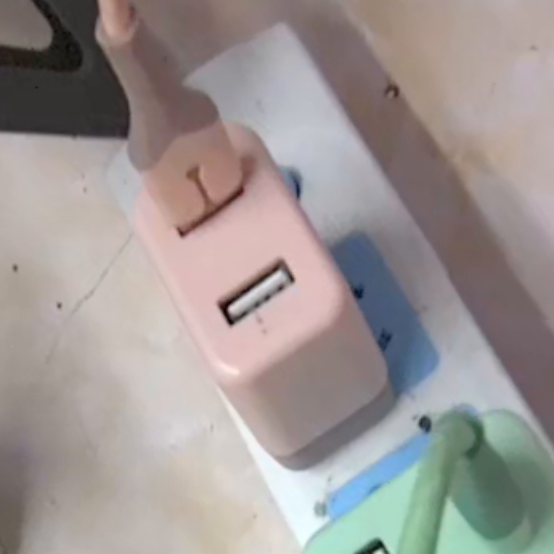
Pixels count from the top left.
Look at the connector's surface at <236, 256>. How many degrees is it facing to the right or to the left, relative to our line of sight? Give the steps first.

Normal (right, down, forward): [-0.22, -0.39, -0.89]
Result: To the left by 16°.

